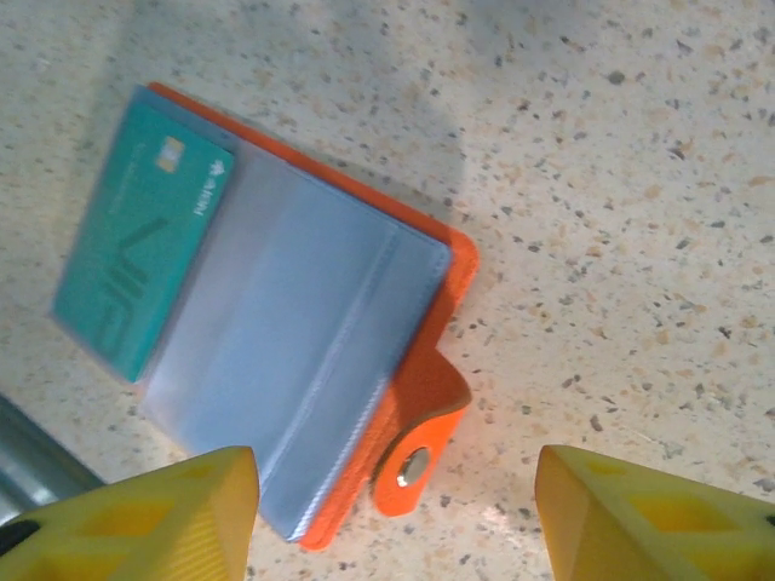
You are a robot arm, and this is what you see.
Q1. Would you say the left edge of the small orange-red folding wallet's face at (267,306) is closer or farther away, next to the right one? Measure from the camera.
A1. Farther away.

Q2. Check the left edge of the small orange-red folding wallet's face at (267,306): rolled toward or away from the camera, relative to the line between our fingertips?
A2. Away from the camera.

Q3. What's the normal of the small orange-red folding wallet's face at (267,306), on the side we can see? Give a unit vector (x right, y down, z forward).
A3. x=-0.37, y=-0.04, z=-0.93

